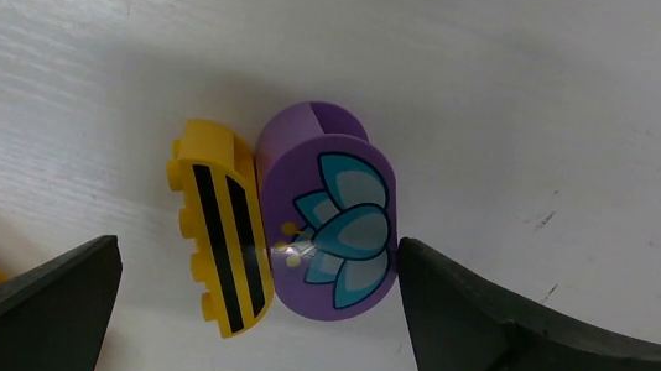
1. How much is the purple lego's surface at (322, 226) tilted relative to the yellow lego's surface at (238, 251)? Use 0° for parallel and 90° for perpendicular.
2 degrees
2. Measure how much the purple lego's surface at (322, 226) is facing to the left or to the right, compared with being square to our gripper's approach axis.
right by 6 degrees
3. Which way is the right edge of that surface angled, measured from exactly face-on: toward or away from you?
away
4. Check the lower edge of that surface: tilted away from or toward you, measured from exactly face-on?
away
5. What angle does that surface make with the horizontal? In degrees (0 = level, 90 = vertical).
2 degrees
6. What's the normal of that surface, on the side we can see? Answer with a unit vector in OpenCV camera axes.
(0.18, 0.40, -0.90)
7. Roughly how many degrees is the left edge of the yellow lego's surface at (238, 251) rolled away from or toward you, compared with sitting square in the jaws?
toward by 3 degrees
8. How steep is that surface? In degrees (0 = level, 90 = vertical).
2 degrees
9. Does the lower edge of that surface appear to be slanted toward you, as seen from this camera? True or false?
false
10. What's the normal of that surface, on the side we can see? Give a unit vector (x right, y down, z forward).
(0.15, 0.42, -0.90)
